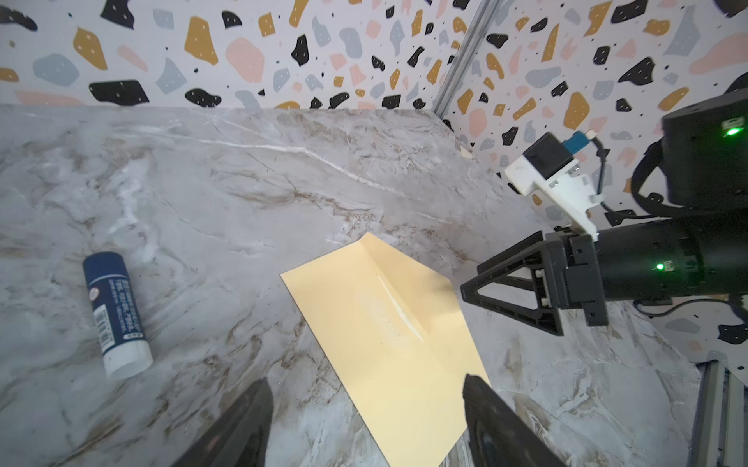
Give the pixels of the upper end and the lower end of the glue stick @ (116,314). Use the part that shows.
(101,252) and (131,376)
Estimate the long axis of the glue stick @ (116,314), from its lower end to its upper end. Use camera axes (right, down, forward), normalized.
(-0.57, -0.73, 0.38)
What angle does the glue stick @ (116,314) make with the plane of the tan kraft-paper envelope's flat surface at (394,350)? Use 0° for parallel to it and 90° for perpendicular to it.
1 degree
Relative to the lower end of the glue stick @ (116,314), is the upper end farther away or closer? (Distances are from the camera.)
farther away
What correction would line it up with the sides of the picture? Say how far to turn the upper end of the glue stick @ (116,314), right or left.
turn it 13 degrees right
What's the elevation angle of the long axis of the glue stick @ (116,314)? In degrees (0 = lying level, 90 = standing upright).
1 degree
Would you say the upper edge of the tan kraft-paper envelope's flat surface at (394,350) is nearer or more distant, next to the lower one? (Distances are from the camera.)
more distant
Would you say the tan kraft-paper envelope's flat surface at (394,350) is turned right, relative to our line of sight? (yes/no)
yes
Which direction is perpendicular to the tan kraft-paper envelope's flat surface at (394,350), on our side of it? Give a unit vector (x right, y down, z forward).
(0.32, -0.64, -0.70)
